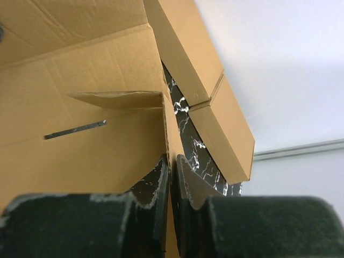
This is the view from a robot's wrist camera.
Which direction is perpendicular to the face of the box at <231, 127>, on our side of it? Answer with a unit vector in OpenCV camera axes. [0.78, -0.22, -0.59]
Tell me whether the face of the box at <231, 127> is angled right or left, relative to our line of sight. right
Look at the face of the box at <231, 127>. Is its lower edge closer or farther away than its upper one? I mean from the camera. closer
